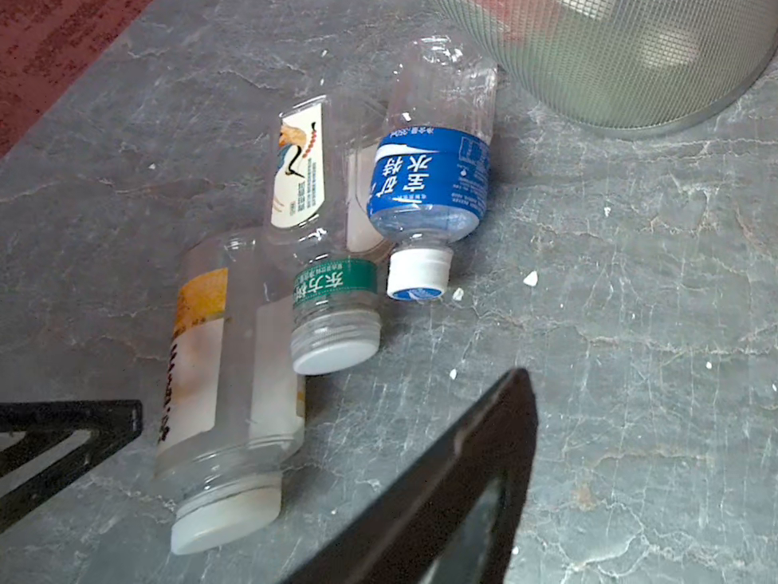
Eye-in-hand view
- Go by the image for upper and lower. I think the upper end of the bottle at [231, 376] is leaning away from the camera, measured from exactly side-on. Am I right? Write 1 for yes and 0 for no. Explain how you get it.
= Ends: upper [235, 230]; lower [226, 542]
Axis, lower to upper (right, down, forward): x=-0.16, y=-0.93, z=0.33
Result: 1
